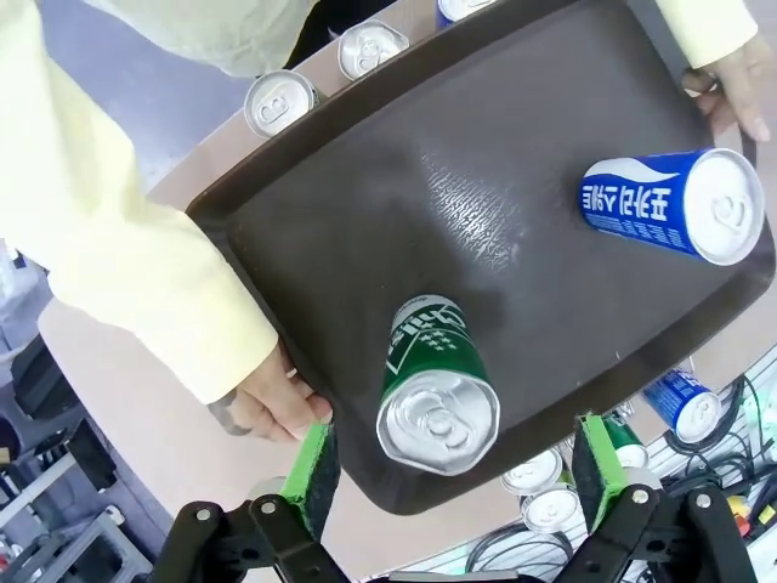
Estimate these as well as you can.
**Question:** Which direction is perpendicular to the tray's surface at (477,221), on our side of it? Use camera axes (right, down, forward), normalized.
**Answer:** [-0.06, 0.25, -0.97]

